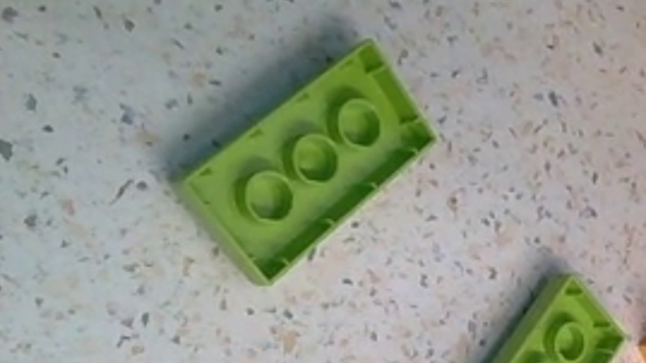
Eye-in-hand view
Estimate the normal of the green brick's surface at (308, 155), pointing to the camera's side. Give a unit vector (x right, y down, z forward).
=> x=0.43, y=-0.10, z=-0.90
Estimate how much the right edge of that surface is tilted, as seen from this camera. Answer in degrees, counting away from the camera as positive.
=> 25
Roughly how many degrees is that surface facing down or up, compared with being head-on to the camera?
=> 8° up.
